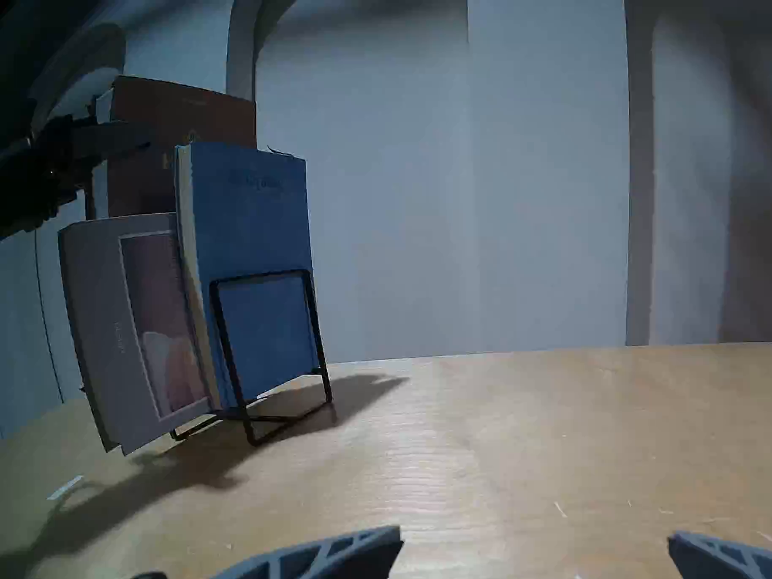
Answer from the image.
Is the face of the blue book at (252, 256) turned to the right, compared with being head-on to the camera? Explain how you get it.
Normal (right, down, forward): [0.89, 0.00, -0.46]
Result: Yes
